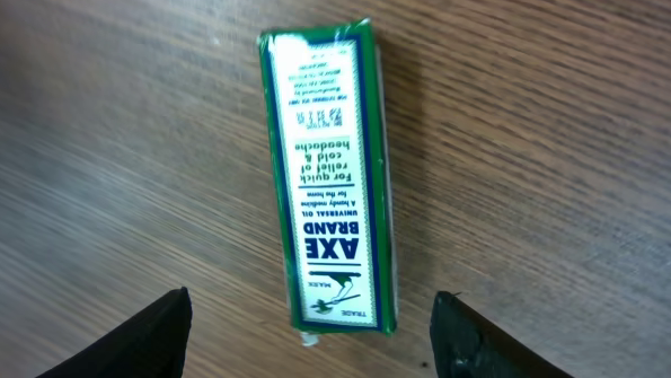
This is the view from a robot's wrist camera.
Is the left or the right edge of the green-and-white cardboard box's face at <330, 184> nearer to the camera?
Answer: Right.
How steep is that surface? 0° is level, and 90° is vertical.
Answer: 1°.
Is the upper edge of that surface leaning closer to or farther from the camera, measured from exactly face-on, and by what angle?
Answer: 16° closer.
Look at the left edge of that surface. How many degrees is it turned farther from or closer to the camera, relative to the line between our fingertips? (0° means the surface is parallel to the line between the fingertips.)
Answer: 13° farther.
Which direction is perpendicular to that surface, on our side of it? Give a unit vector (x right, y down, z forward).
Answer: x=-0.17, y=0.28, z=-0.94
